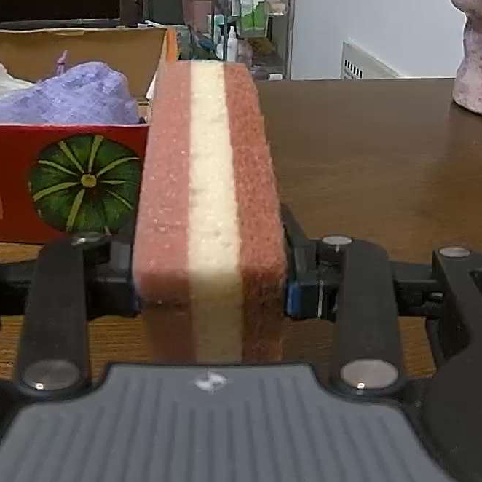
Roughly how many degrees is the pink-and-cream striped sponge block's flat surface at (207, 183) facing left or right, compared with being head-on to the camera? 0°
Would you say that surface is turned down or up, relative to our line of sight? Up
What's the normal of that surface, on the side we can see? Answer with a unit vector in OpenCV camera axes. x=0.04, y=-0.72, z=-0.70
